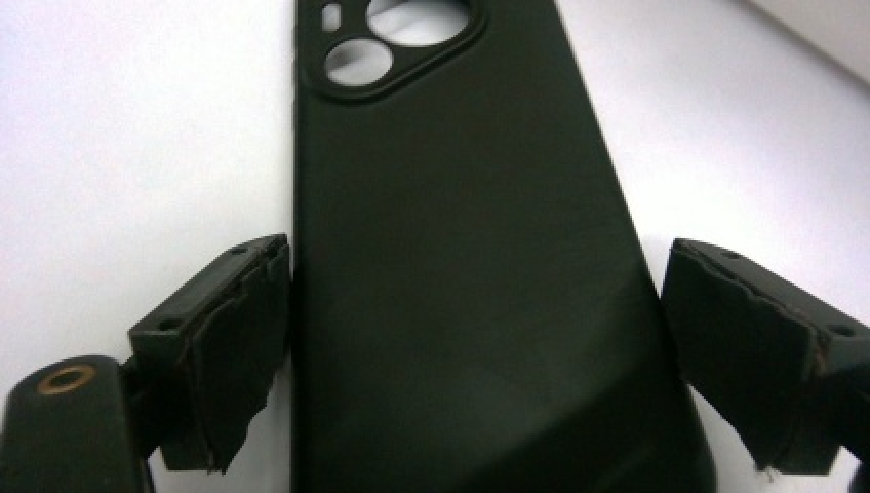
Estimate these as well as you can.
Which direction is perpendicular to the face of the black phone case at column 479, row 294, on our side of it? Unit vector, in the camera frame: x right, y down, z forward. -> [-0.01, -0.41, -0.91]
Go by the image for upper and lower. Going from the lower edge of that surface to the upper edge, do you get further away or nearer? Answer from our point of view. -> Further away
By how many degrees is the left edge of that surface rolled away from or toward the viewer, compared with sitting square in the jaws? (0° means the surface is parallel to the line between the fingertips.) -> 0 degrees
